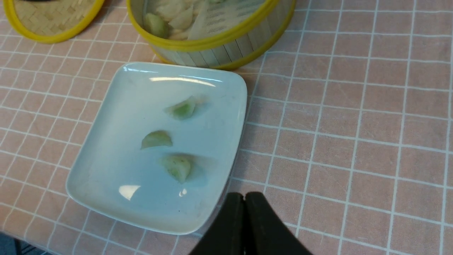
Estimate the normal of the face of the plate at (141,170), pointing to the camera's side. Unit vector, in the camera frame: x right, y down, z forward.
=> (-0.32, -0.39, -0.87)
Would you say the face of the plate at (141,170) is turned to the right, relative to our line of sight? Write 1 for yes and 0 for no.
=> 0
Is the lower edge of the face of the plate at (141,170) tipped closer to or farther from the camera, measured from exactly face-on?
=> Closer
